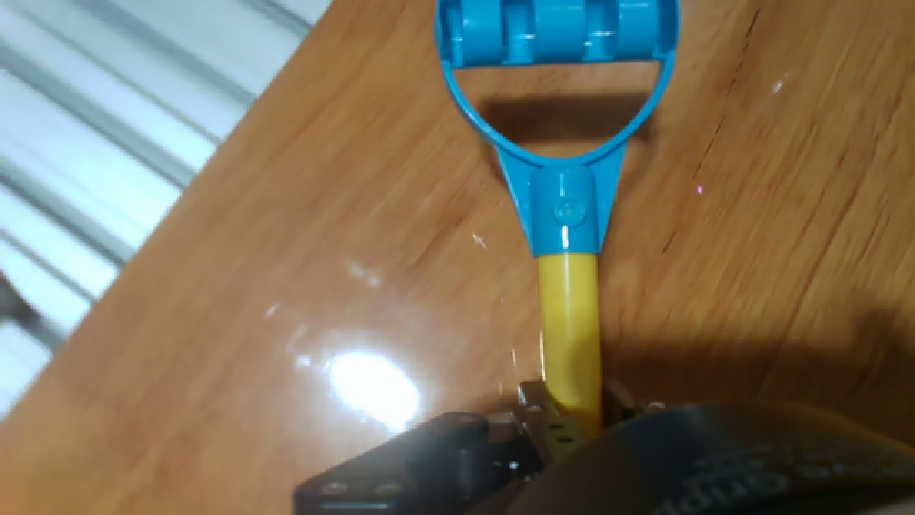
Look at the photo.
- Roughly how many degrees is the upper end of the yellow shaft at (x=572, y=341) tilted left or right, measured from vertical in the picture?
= 4 degrees left.
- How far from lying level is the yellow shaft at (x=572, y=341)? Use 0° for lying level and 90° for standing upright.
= 8 degrees.
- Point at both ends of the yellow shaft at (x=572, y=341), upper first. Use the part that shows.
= (x=566, y=253) and (x=579, y=432)
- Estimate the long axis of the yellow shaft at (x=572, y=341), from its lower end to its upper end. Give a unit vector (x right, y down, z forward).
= x=-0.06, y=-1.00, z=0.06
